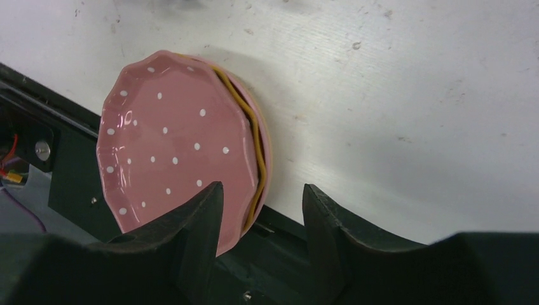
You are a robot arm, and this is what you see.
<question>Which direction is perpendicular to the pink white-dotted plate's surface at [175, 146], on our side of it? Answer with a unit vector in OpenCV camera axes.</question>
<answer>x=-0.48, y=0.12, z=-0.87</answer>
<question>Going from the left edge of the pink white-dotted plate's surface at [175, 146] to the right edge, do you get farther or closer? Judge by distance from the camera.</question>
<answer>closer</answer>
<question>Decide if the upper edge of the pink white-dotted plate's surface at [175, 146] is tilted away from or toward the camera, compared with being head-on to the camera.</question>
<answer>toward</answer>
